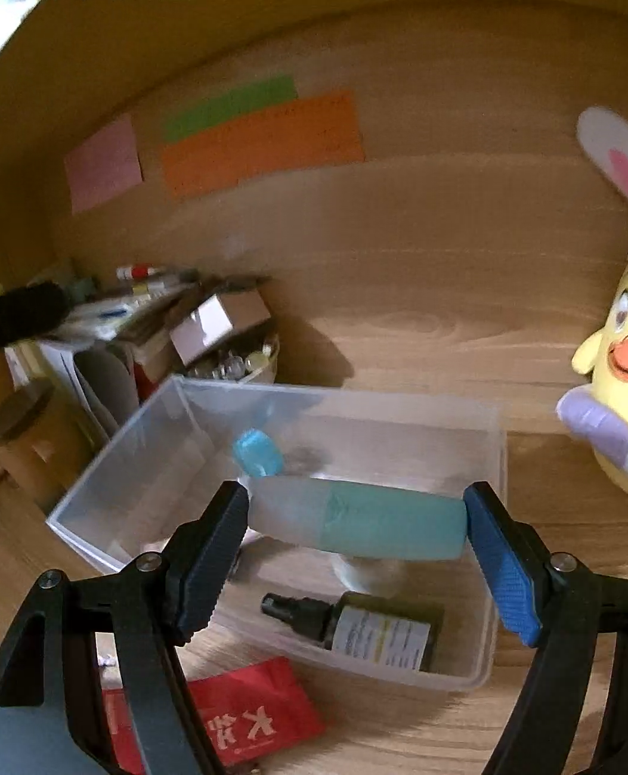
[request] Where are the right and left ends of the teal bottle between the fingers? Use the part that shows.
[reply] [469, 534] and [237, 496]
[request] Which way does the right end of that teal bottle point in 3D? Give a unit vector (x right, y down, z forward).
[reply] x=0.97, y=0.13, z=-0.23
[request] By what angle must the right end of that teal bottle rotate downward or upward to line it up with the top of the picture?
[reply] turn it up by 9°
